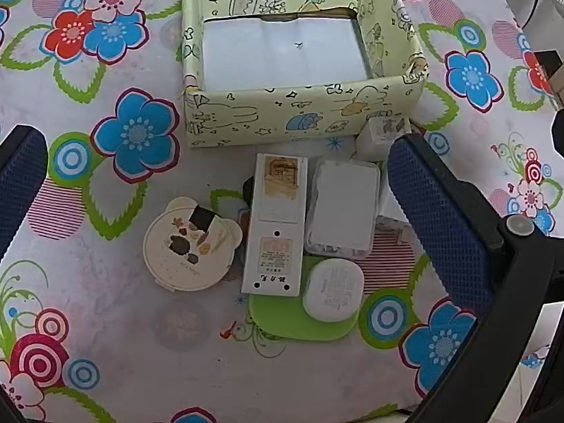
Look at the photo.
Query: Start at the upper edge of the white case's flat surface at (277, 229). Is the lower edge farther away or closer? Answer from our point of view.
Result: closer
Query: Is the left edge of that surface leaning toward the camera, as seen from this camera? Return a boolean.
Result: true
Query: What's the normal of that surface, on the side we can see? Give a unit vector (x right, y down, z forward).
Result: x=0.17, y=-0.25, z=-0.95
